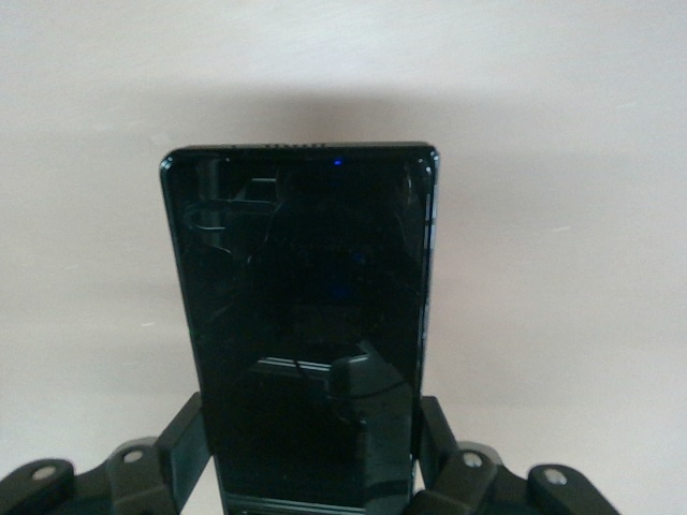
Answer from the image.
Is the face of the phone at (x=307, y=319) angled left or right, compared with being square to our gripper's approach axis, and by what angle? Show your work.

Normal (right, down, forward): x=-0.04, y=0.36, z=-0.93
Fingers: x=0.00, y=-0.11, z=0.99
Result: 3° left.

